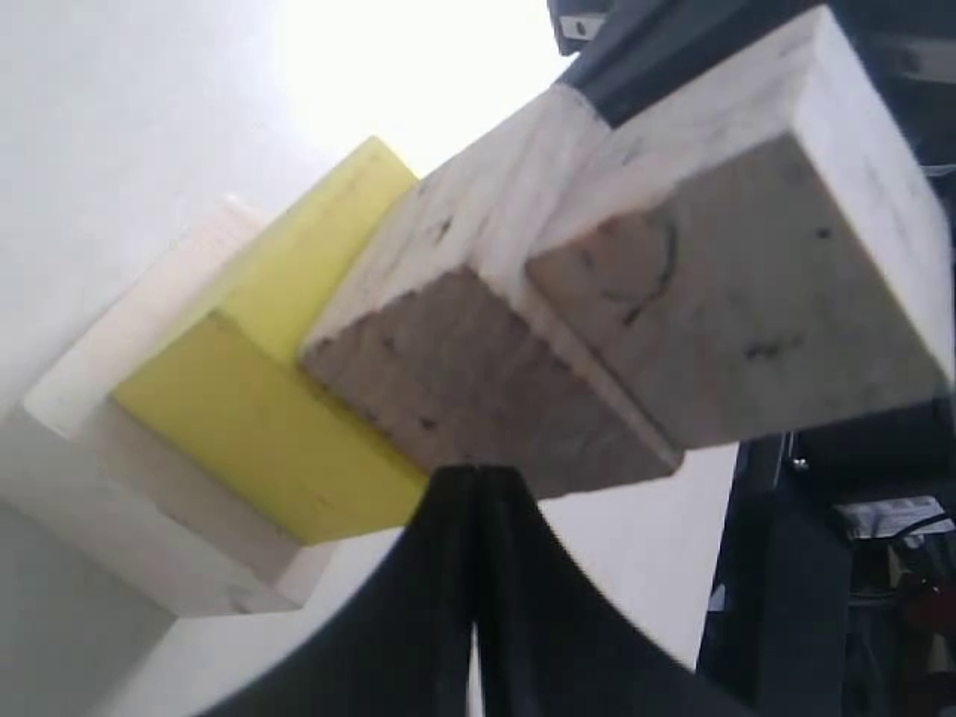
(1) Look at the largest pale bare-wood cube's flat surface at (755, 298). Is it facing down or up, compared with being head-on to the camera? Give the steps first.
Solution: Normal (right, down, forward): x=-0.35, y=0.69, z=-0.63
Result: Down.
